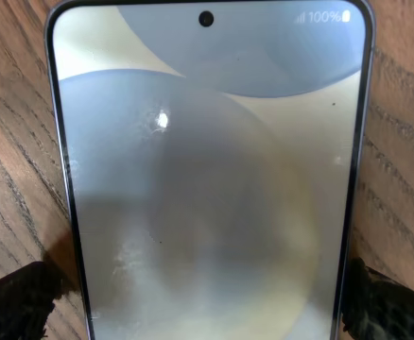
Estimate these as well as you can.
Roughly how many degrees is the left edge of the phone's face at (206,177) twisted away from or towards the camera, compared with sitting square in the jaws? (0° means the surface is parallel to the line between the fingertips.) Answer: 0 degrees
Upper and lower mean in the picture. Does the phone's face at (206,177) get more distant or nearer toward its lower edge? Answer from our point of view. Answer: more distant
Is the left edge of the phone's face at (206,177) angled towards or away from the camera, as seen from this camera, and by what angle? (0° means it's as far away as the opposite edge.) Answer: 1 degree towards
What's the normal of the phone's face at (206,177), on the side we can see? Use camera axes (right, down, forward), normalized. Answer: [0.02, 0.30, -0.96]
